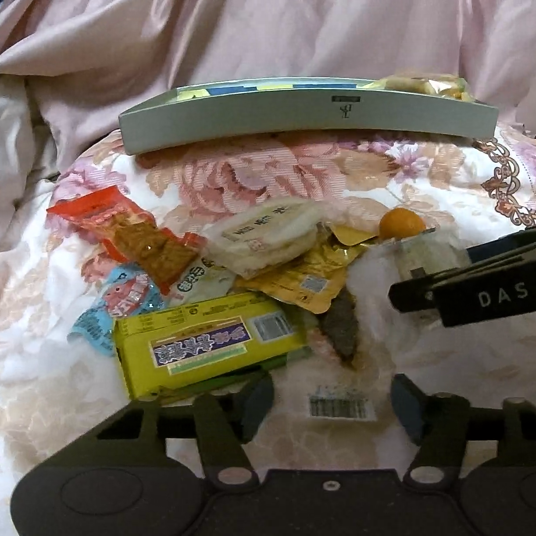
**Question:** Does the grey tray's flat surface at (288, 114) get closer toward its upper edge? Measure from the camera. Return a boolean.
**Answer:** true

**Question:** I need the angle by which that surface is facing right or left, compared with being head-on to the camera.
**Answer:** 8 deg right

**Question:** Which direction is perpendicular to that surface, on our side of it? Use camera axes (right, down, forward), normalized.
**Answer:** x=0.11, y=0.68, z=-0.73

